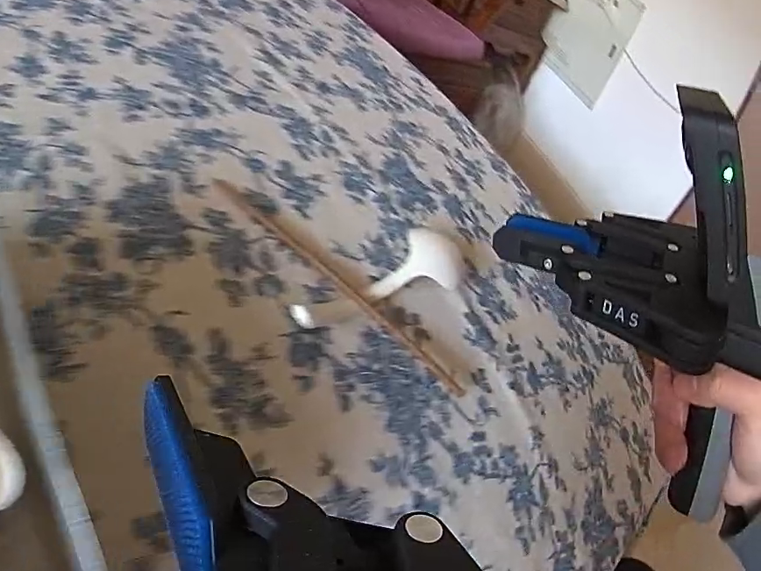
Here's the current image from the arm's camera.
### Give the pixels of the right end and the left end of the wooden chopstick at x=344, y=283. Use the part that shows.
x=462, y=394 and x=216, y=179

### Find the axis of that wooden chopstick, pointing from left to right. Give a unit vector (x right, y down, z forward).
x=0.77, y=0.63, z=0.03

